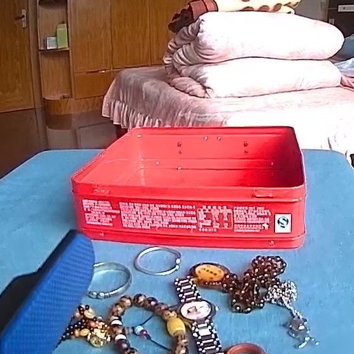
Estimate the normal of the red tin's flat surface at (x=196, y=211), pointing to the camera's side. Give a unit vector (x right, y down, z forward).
(-0.23, 0.36, -0.91)

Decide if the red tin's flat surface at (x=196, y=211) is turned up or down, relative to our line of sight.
down

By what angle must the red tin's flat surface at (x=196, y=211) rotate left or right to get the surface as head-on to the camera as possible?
turn it 11 deg right

